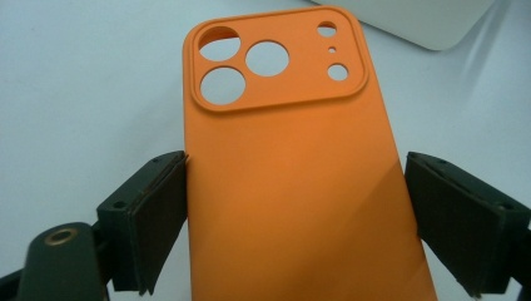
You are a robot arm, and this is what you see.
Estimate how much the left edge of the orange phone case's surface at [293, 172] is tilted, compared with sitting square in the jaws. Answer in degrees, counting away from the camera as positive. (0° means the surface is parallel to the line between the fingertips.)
1
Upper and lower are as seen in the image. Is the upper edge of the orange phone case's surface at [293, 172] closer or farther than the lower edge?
farther
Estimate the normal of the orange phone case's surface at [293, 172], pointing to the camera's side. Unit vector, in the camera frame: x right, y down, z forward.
x=-0.01, y=-0.29, z=-0.96
